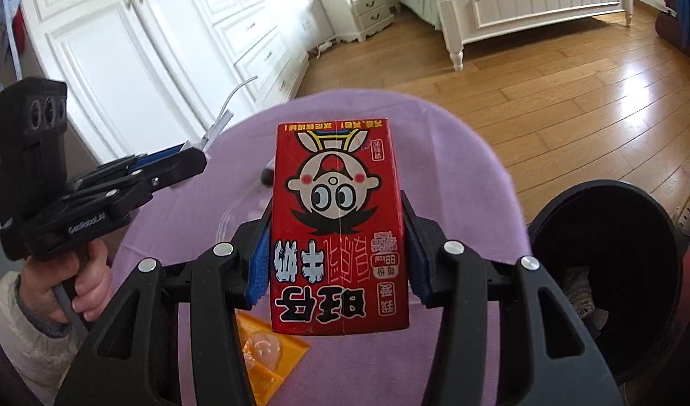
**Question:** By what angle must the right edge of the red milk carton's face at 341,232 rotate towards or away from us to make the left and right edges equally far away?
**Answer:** turn it 1° away from us

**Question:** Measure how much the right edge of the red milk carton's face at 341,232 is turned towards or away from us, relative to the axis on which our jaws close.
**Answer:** 2° towards

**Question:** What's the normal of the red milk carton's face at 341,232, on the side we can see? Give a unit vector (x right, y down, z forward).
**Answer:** [-0.01, -0.23, -0.97]

